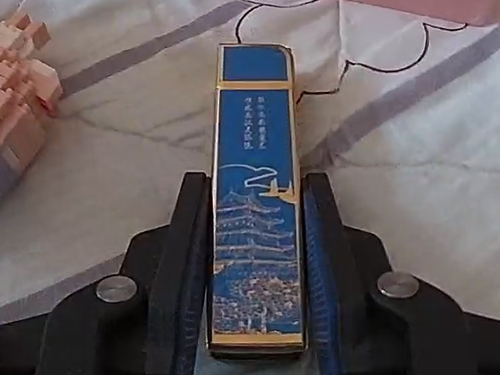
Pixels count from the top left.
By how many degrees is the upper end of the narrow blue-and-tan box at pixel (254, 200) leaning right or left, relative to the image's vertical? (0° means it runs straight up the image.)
0 deg
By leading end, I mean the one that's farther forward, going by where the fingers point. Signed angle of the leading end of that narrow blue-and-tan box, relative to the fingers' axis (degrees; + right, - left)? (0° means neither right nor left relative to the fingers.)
0
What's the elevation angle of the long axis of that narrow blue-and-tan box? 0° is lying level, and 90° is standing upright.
3 deg
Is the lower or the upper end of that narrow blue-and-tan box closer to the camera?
The lower end
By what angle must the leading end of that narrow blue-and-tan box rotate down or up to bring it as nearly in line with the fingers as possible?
Turn it 32 deg down
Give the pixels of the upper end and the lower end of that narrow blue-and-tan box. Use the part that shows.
(254, 44) and (254, 356)
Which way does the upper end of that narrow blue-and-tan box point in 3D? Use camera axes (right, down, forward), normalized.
x=0.01, y=-0.87, z=0.49
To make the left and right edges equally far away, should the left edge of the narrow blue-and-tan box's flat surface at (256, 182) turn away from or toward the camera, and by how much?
0 deg
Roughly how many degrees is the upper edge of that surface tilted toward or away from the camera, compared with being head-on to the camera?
30 deg away from the camera
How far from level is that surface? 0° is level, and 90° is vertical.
4 deg
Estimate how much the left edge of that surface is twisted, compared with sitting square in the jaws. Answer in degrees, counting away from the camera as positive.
0
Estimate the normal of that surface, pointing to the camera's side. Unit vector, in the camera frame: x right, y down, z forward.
x=-0.01, y=-0.50, z=-0.87
